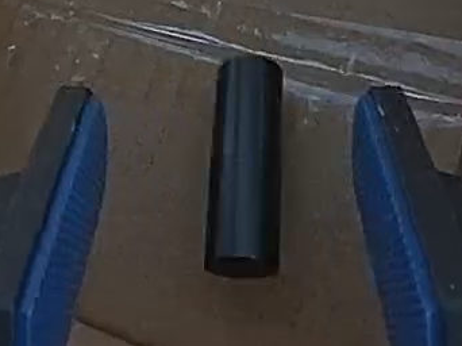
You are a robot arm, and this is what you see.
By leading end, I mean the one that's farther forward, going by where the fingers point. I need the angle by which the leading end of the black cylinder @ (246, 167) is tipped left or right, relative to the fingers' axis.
2° right

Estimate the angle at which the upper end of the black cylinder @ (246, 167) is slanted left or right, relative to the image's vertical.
2° right

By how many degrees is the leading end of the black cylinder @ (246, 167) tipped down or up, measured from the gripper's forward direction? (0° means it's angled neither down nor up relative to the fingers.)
34° up

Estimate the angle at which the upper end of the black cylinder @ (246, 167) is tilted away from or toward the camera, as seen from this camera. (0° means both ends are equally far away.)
23° away

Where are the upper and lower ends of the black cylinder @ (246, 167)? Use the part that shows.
(249, 56) and (243, 278)

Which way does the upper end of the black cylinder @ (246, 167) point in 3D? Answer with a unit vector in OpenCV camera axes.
(0.03, -0.93, 0.37)

